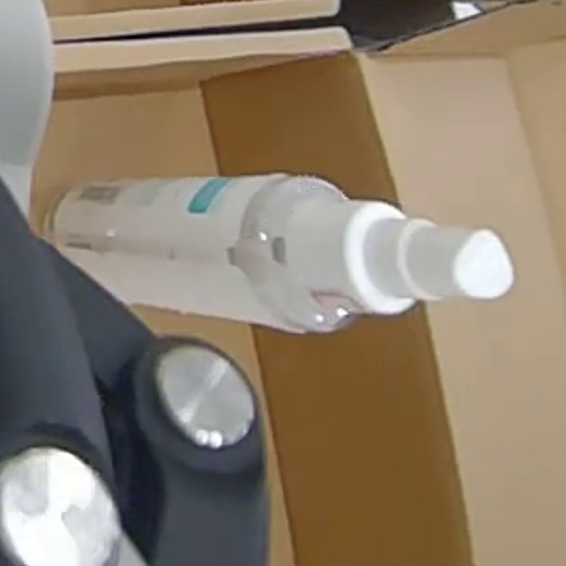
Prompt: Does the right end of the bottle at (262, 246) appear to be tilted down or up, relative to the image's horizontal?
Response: Down.

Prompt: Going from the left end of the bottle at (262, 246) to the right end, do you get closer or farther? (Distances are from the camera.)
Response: Closer.

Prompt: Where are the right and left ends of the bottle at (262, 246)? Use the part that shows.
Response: (513, 284) and (50, 211)

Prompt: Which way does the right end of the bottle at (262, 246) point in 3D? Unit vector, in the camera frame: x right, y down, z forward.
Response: [0.82, 0.11, -0.56]

